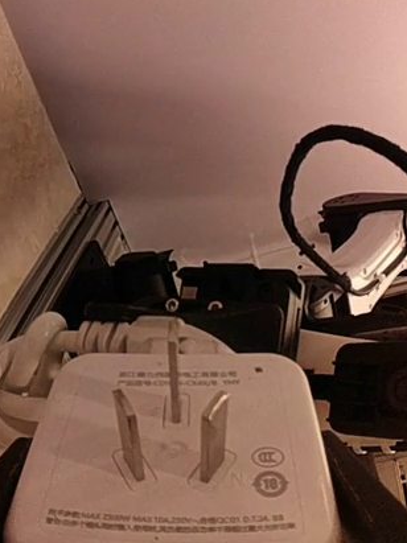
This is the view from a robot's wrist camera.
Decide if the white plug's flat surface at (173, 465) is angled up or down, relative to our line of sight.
Up.
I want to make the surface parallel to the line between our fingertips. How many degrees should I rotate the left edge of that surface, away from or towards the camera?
Turn it 1° towards the camera.
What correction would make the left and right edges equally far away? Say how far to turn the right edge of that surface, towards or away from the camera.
Turn it 2° away from the camera.
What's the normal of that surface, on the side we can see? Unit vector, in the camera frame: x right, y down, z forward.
x=0.00, y=-0.83, z=-0.56
